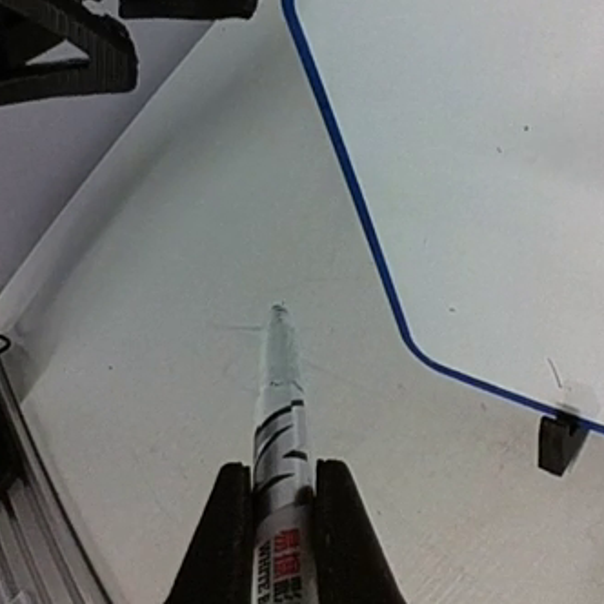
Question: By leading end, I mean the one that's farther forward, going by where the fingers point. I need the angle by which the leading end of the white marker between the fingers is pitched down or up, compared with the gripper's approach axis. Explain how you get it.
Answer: Ends: upper (282, 306); lower (284, 603)
Axis, lower to upper (right, down, forward): (-0.03, -0.51, 0.86)
Fingers: (-0.02, -0.62, 0.78)
Result: 8° down

